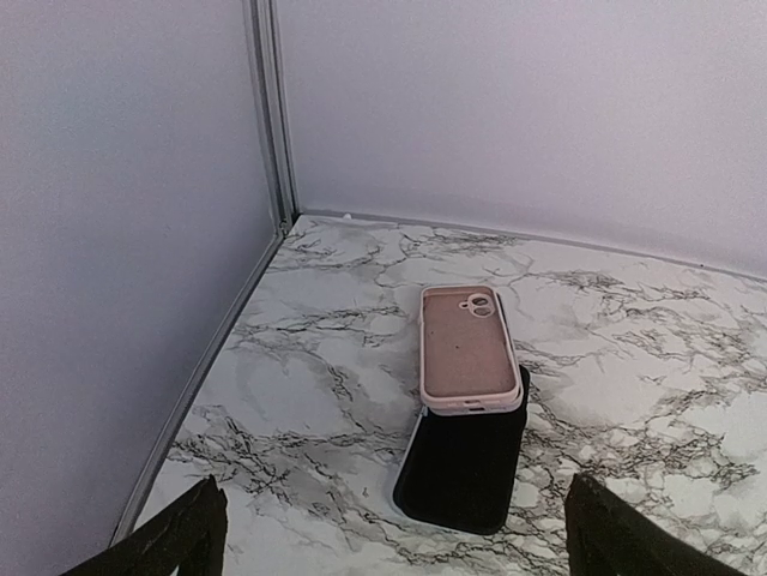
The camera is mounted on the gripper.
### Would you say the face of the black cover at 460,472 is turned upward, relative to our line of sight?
Yes

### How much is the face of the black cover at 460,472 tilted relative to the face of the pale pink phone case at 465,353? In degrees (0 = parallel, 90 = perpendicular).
12°

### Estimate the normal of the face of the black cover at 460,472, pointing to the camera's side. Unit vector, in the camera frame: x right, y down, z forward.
(0.01, -0.71, -0.71)

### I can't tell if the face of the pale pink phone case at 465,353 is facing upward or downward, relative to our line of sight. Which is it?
Up

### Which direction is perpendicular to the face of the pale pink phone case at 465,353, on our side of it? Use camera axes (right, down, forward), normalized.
(-0.10, -0.81, -0.57)

